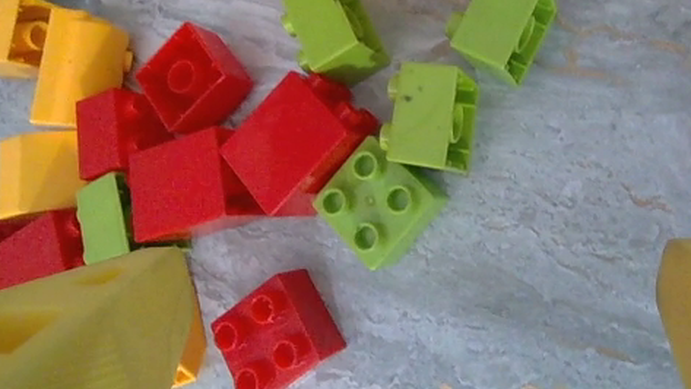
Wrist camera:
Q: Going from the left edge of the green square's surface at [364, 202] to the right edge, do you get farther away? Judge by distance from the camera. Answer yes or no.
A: No.
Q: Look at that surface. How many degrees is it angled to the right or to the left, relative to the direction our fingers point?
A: Left by 19 deg.
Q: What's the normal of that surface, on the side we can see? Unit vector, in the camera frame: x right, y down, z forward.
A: (-0.39, 0.02, -0.92)
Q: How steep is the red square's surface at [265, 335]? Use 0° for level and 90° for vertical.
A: 4 deg.
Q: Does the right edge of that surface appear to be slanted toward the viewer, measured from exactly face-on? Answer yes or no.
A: Yes.
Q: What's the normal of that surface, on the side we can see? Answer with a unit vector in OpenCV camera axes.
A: (-0.37, -0.06, -0.93)
